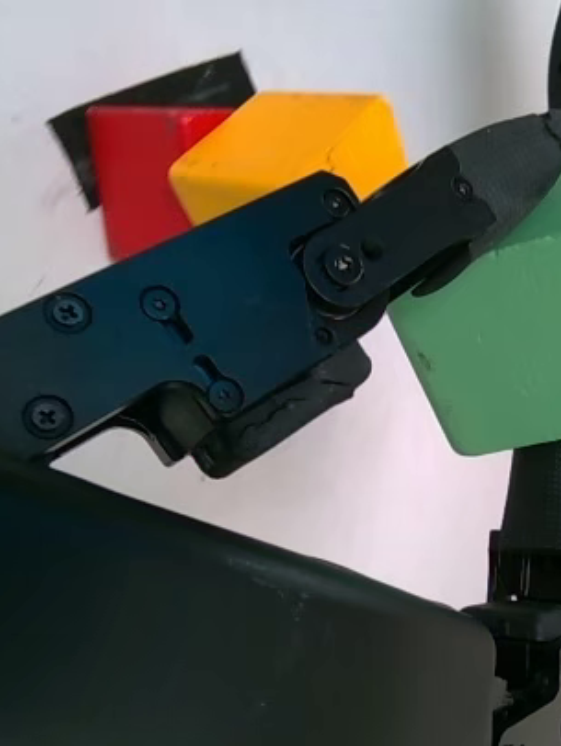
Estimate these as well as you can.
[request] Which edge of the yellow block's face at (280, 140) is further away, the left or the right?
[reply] left
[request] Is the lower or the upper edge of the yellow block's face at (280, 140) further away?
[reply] upper
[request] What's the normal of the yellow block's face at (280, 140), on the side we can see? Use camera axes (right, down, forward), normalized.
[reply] (-0.38, -0.67, -0.64)
